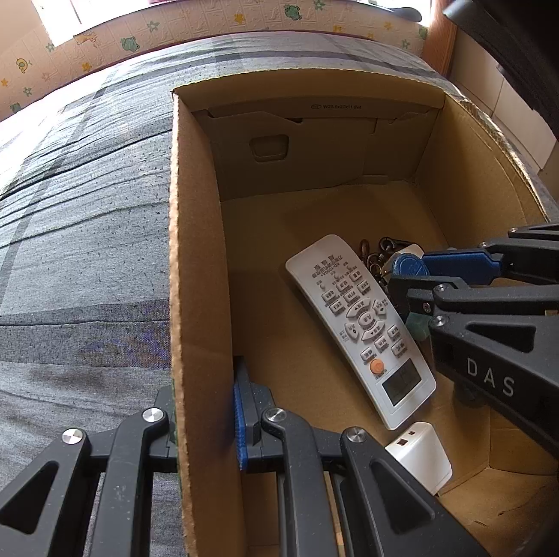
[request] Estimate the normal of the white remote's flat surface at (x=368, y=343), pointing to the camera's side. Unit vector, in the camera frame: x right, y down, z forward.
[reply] [0.06, -0.35, -0.94]
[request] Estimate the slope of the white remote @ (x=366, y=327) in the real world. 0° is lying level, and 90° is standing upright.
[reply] 7 degrees
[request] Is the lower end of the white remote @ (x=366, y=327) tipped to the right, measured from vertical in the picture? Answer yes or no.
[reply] Yes
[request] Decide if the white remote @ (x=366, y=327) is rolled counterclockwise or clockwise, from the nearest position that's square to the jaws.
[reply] Counterclockwise
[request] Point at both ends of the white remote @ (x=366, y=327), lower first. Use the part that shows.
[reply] (x=414, y=417) and (x=308, y=244)
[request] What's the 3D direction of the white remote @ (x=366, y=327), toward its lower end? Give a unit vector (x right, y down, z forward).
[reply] [0.55, 0.79, -0.25]
